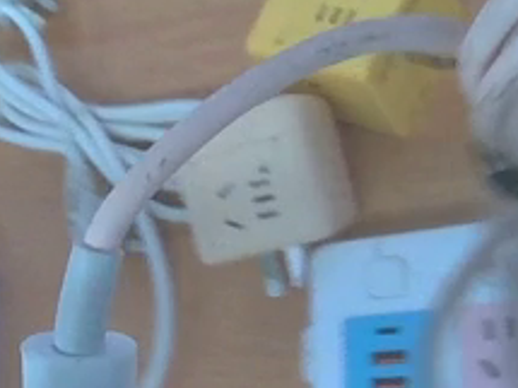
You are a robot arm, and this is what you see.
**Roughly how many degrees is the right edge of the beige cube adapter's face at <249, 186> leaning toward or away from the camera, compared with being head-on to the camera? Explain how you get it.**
Normal (right, down, forward): (-0.29, 0.07, -0.95)
Result: 17° toward.

